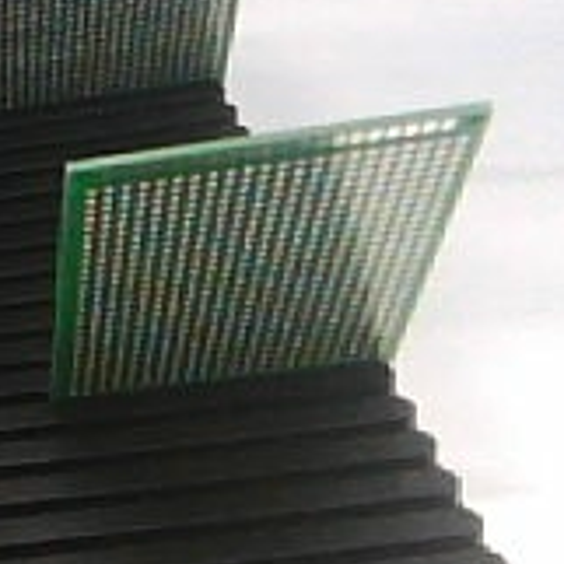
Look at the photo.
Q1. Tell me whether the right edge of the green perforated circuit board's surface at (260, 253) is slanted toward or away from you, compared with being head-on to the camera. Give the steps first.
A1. Normal (right, down, forward): [0.30, 0.83, -0.47]
Result: away

